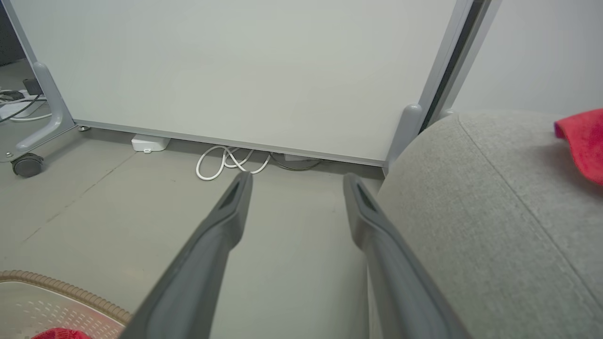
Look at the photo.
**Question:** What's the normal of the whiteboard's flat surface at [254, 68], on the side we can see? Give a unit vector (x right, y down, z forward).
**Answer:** (-0.12, 0.61, -0.78)

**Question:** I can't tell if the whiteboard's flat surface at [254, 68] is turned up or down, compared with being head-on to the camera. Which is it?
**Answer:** down

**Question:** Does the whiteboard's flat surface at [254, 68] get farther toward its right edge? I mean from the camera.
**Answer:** no

